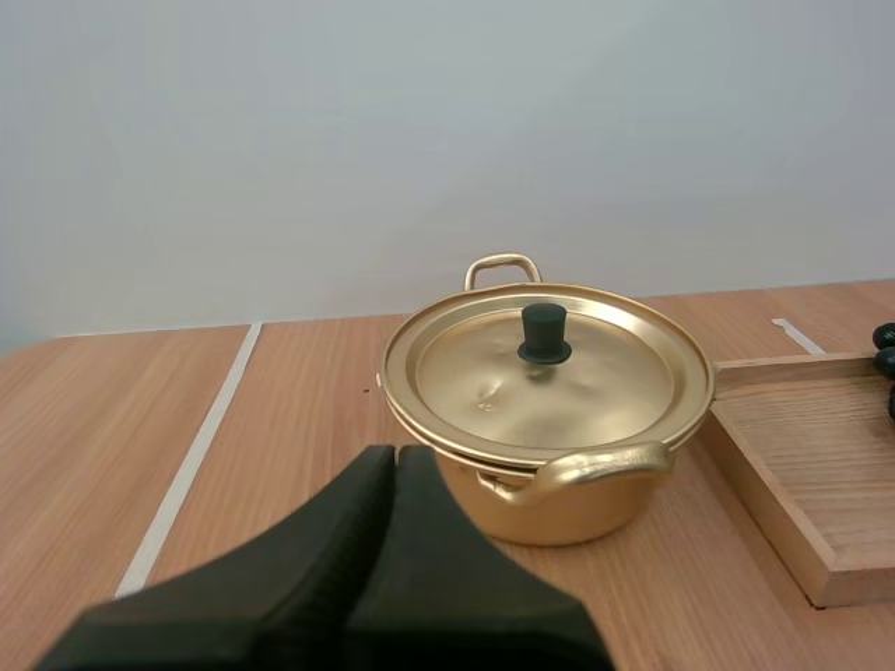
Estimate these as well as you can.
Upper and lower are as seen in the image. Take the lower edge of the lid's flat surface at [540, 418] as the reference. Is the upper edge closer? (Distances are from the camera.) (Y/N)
N
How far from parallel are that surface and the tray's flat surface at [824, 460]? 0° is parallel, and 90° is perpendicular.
1°
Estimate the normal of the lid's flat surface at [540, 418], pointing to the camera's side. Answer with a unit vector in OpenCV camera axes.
(-0.05, -0.87, -0.49)
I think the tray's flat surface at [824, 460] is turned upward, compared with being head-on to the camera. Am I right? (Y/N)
Y
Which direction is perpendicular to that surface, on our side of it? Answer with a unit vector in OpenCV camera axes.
(-0.06, -0.86, -0.51)
